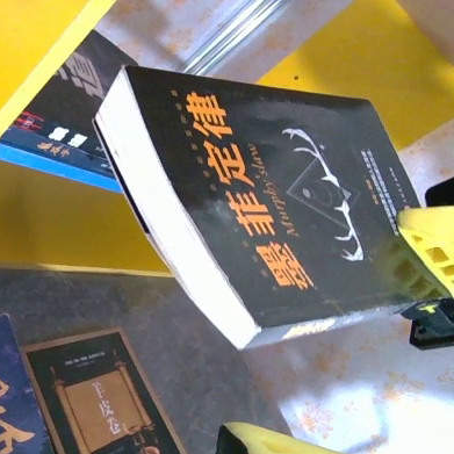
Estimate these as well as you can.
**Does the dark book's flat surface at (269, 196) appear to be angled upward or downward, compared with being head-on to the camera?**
upward

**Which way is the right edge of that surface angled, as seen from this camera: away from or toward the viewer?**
away from the viewer

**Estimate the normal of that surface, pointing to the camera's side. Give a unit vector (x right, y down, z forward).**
[0.66, -0.47, -0.59]

